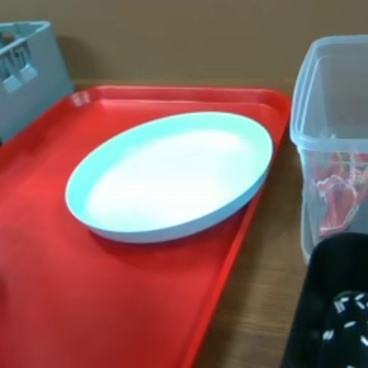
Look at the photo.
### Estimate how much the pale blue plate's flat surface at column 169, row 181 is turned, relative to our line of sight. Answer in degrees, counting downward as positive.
-54

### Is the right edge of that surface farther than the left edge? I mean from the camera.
no

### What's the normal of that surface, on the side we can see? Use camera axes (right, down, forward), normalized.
x=-0.18, y=-0.79, z=-0.58

